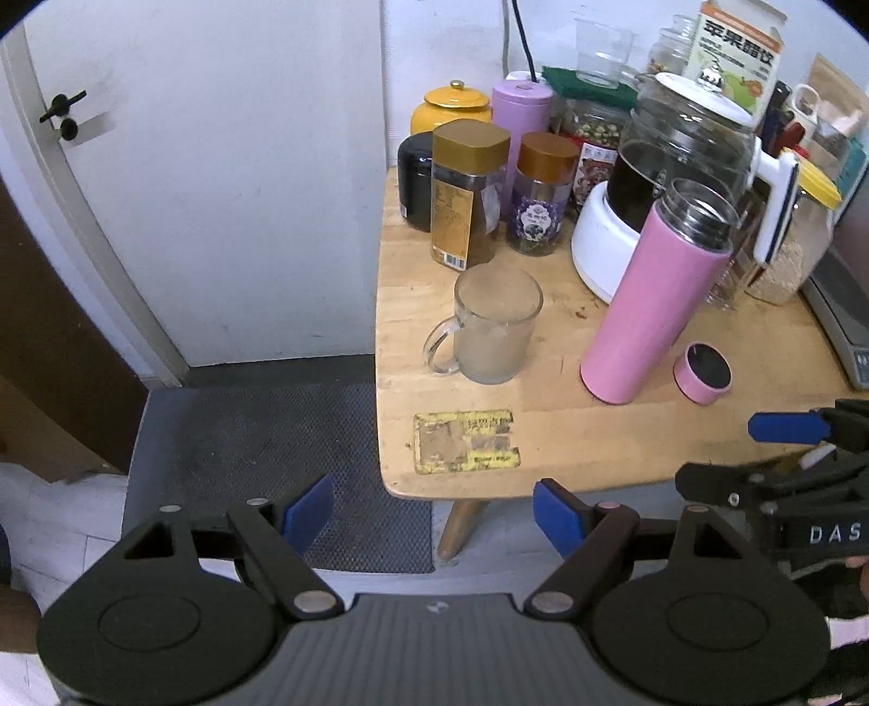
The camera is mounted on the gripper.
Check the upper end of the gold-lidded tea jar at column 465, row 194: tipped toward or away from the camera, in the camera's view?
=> toward the camera
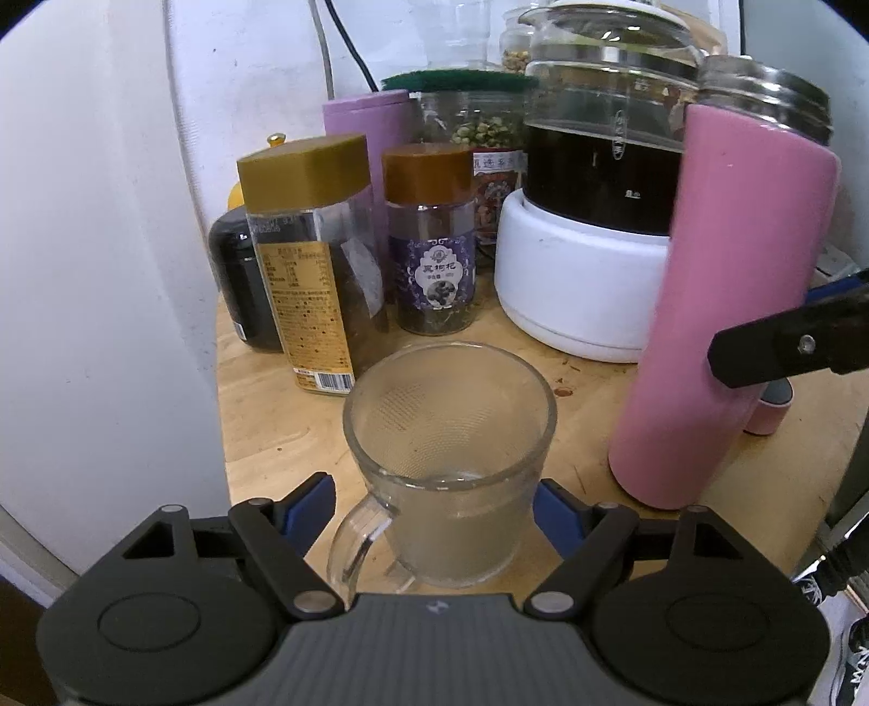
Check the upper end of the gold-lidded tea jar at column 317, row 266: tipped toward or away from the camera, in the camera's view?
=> toward the camera
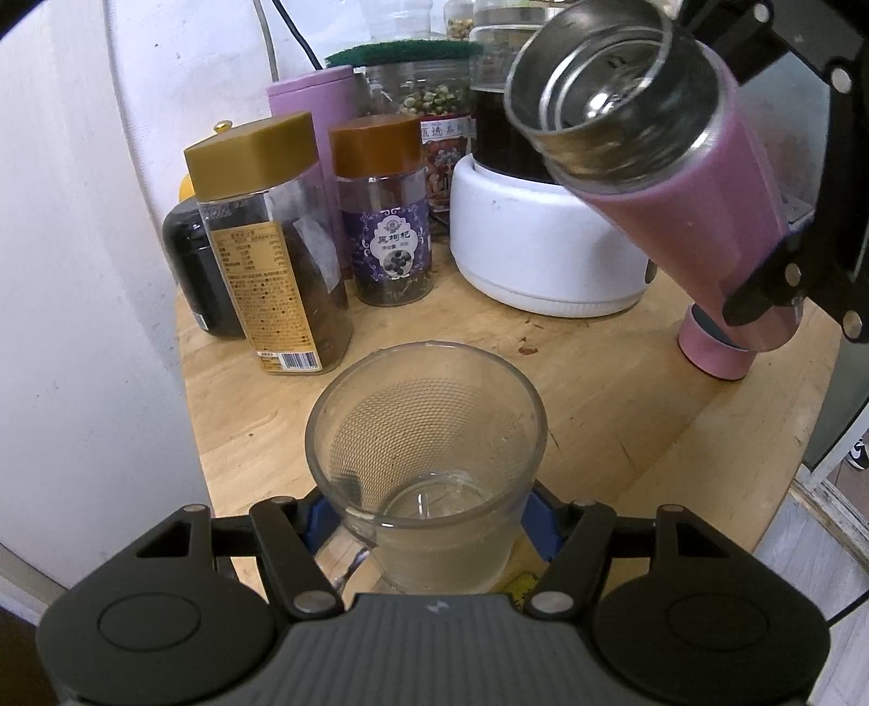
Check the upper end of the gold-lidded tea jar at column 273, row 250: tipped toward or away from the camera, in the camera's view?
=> toward the camera
